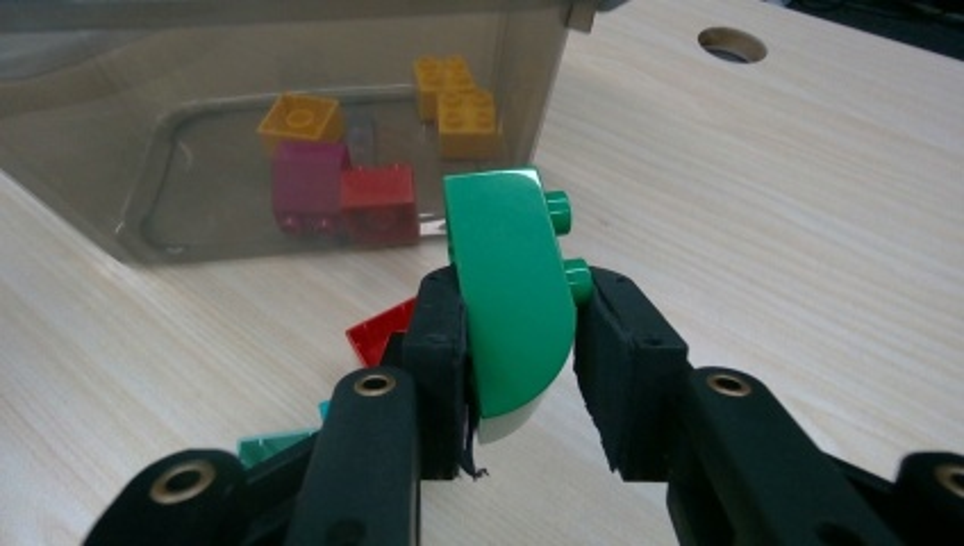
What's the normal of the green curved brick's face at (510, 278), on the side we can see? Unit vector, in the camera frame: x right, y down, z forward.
[0.00, -0.38, -0.92]
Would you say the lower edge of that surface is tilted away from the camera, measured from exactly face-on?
no
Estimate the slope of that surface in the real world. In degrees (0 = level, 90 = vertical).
13 degrees
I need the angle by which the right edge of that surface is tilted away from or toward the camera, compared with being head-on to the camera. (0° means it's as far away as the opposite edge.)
3 degrees away
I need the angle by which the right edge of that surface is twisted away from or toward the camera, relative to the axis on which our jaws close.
1 degree toward
